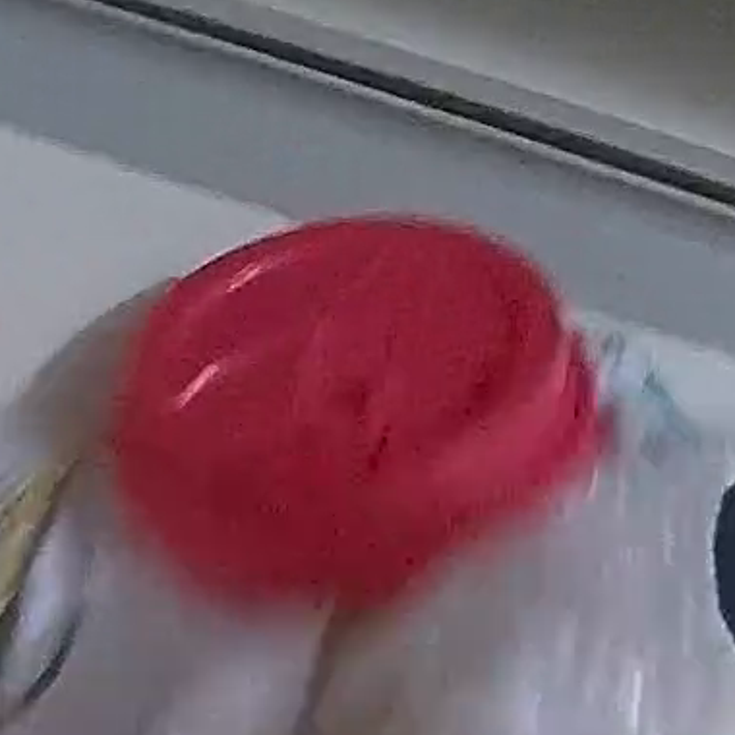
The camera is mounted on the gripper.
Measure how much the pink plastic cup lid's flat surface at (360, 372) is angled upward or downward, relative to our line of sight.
42 degrees upward
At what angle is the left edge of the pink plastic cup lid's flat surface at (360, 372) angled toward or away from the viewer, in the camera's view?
8 degrees away from the viewer
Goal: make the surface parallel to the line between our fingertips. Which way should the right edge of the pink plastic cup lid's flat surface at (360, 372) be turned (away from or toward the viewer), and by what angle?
Turn it 9 degrees away from the viewer
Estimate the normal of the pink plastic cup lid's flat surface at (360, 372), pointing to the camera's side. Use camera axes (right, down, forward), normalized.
[-0.10, -0.67, -0.73]
